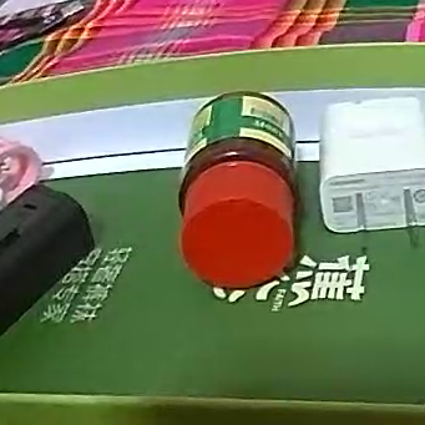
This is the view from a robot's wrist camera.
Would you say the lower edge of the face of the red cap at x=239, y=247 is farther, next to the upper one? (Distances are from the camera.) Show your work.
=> Normal (right, down, forward): [-0.07, 0.52, -0.85]
Result: Yes
